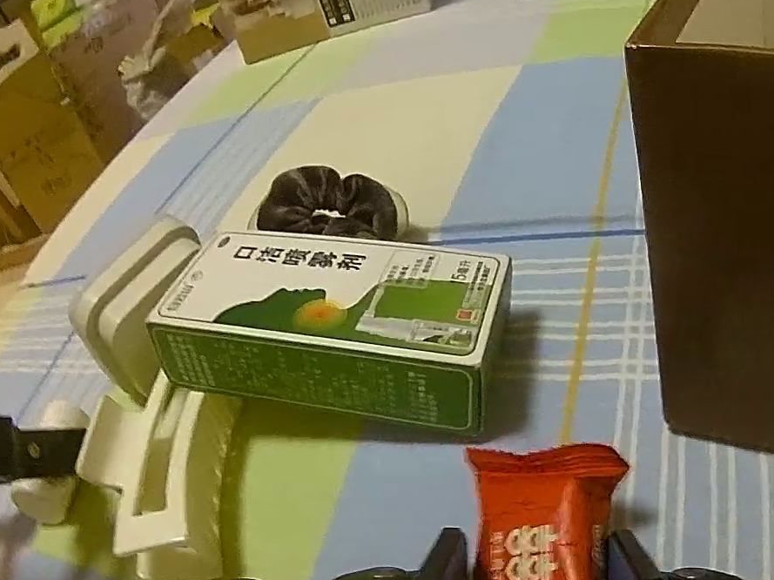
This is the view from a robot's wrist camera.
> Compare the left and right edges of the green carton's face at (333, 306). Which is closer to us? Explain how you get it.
Normal (right, down, forward): x=-0.09, y=-0.78, z=-0.62
Result: The right edge.
